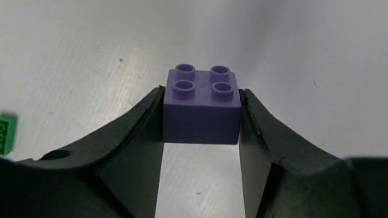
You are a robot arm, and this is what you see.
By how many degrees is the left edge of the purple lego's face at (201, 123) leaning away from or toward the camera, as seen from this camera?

toward by 1 degree

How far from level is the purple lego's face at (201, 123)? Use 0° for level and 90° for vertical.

28 degrees

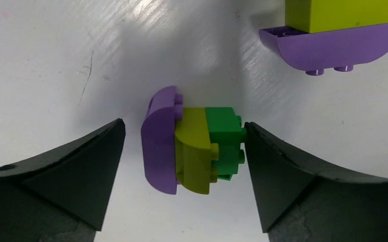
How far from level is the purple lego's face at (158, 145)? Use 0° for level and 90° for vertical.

5 degrees

